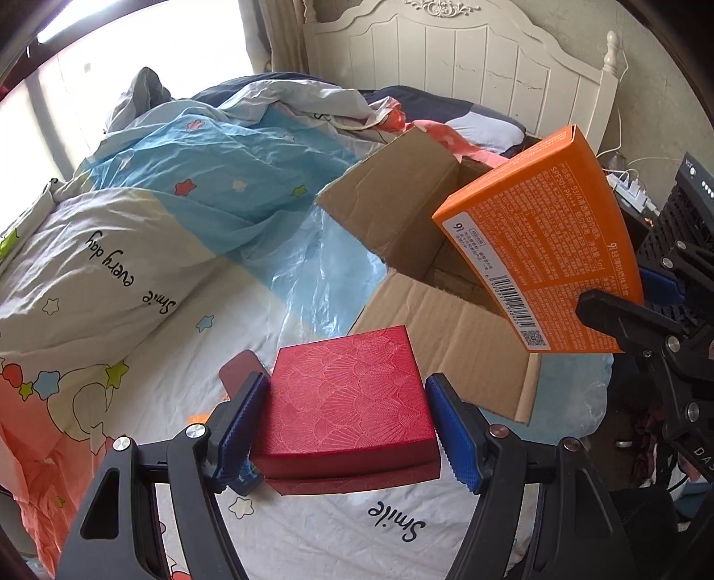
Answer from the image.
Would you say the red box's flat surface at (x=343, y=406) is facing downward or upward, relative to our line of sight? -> Upward
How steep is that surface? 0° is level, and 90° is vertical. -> 25 deg
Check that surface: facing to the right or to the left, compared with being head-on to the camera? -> To the left
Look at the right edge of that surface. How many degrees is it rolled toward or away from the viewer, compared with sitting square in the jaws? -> 13 deg toward the viewer
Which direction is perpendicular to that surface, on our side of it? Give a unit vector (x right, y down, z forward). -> [-0.19, -0.86, -0.48]
